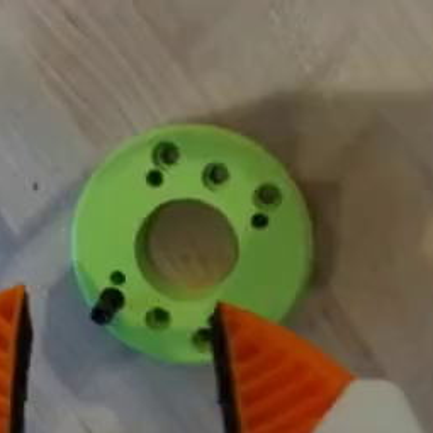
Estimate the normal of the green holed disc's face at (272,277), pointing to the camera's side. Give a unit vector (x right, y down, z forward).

[-0.08, 0.12, -0.99]

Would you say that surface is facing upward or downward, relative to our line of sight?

down

